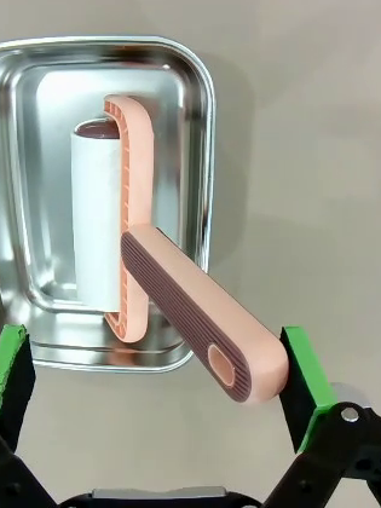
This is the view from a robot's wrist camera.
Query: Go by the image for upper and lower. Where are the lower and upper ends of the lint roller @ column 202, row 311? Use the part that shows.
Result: column 279, row 391 and column 125, row 231
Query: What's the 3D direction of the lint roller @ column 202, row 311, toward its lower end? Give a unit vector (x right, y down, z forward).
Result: [0.47, 0.40, -0.79]
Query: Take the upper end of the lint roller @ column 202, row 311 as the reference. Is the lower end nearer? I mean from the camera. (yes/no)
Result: Yes.
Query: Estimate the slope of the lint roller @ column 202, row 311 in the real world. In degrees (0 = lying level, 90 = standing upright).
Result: 63°.
